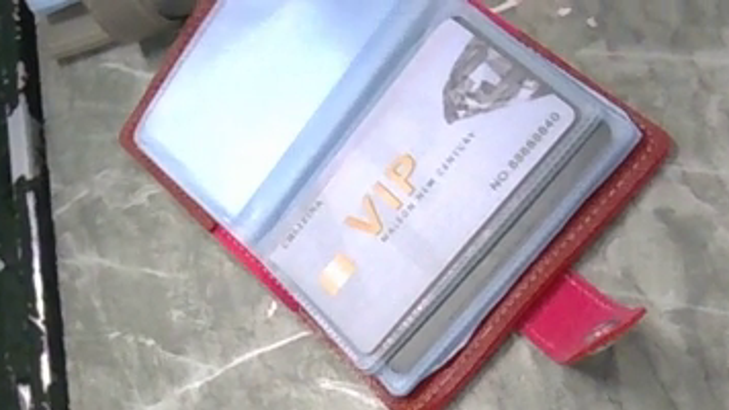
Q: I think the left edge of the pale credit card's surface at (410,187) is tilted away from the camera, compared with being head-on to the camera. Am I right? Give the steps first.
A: Normal (right, down, forward): [-0.44, -0.33, -0.83]
Result: yes
